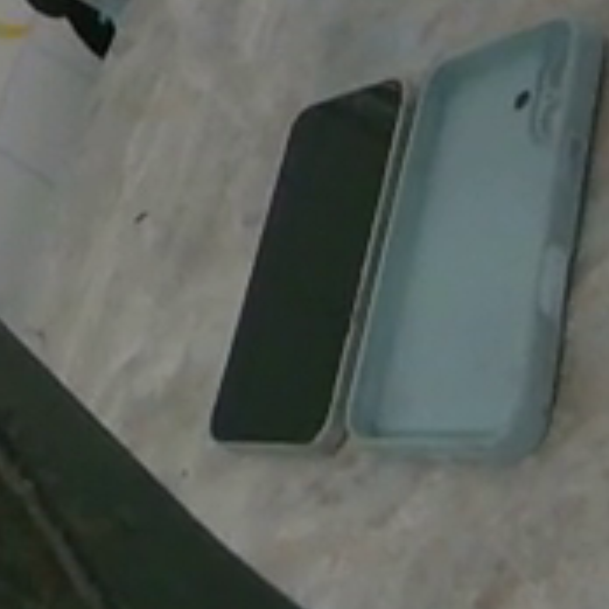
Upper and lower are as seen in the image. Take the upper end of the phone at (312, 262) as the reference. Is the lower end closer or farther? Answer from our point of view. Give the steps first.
Ends: lower (263, 462); upper (358, 70)
Axis, upper to lower (right, down, forward): x=-0.26, y=0.90, z=-0.35
Result: closer
